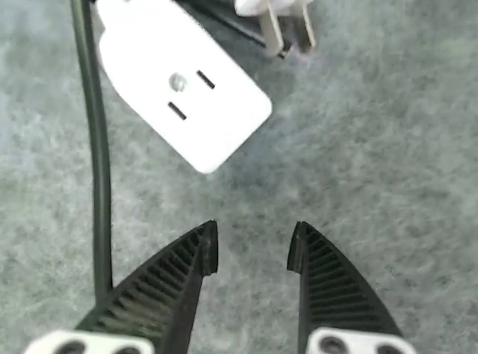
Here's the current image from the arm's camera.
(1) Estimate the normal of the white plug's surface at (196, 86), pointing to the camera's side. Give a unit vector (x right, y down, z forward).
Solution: x=0.02, y=0.17, z=-0.98
